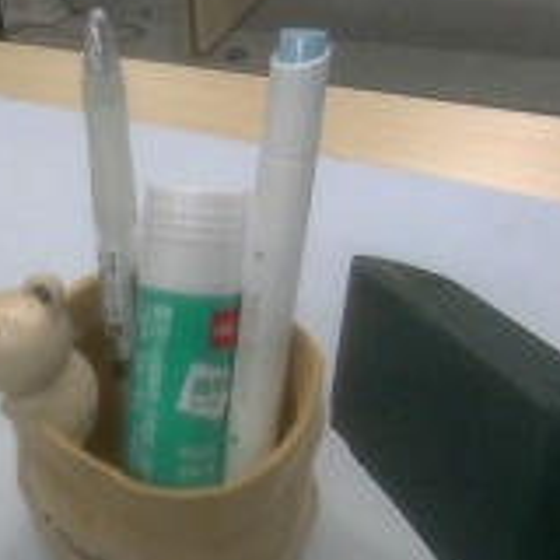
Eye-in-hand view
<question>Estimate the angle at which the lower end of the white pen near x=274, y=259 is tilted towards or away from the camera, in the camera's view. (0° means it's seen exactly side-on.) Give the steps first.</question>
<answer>Ends: lower x=244, y=485; upper x=303, y=29
Axis, upper to lower (right, down, forward): [-0.13, 0.97, 0.20]
Result: 11 deg away</answer>
